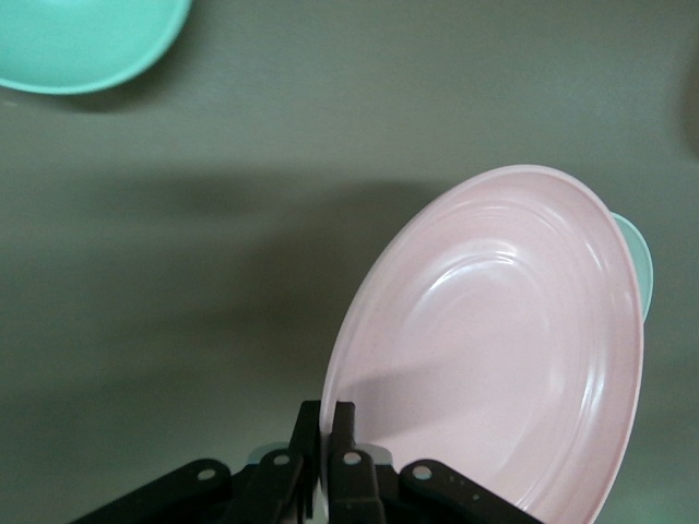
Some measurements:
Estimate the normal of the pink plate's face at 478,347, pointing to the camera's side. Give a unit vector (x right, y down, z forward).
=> x=0.39, y=0.12, z=-0.92
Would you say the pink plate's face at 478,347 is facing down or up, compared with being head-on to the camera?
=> Down.
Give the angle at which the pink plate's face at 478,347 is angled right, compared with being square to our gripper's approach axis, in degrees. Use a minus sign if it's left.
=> 23
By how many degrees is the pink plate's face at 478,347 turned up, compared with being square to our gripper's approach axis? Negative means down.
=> -3
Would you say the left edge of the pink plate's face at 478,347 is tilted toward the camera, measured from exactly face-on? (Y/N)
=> Y
